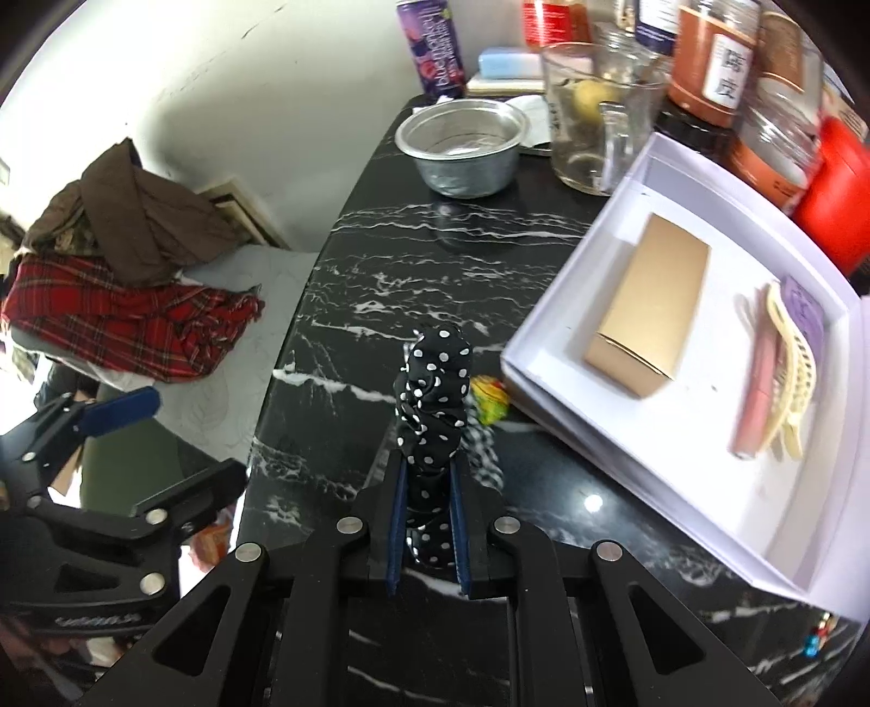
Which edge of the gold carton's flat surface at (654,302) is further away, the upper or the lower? The upper edge.
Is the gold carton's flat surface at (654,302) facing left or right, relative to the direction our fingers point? Left.
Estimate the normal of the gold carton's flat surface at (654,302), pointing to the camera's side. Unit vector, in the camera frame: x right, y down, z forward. x=-0.21, y=-0.37, z=-0.90
